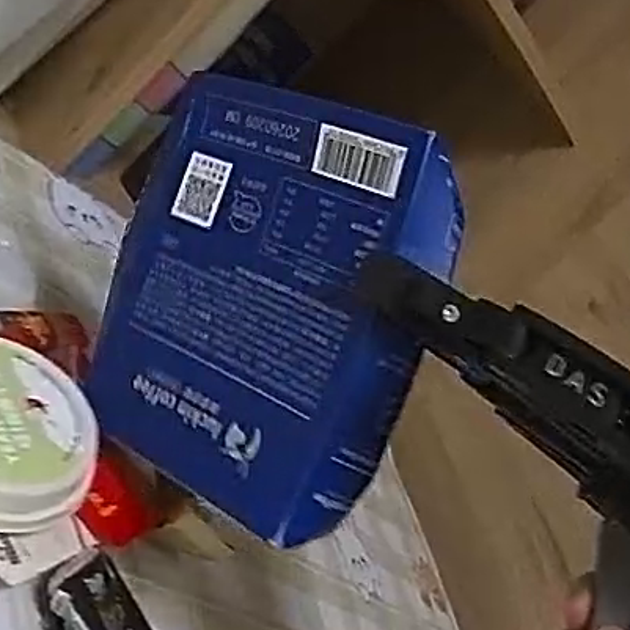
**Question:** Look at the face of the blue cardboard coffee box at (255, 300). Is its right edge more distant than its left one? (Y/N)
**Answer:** N

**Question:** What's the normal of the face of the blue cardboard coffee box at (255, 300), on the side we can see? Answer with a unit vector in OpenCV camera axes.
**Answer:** x=-0.35, y=-0.16, z=-0.92

